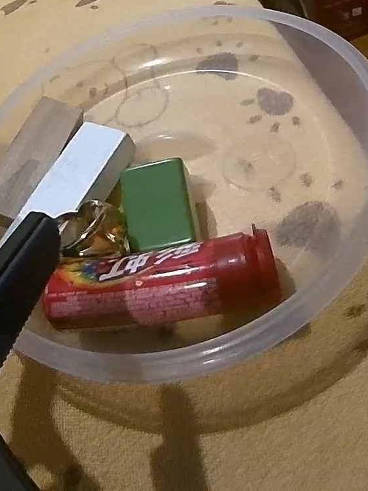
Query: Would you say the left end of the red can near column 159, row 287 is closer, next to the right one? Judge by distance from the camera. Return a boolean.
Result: false
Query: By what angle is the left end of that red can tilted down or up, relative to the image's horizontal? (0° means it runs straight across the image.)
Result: down by 10 deg
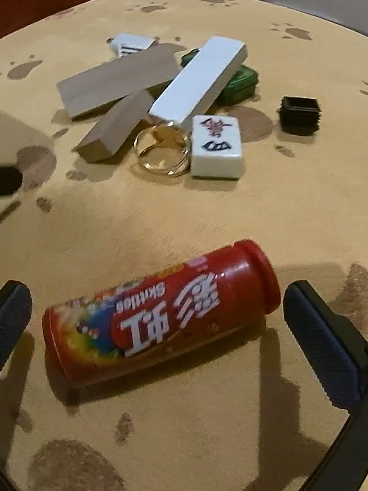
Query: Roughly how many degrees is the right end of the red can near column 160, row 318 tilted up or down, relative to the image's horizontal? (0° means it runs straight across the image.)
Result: up by 22 deg
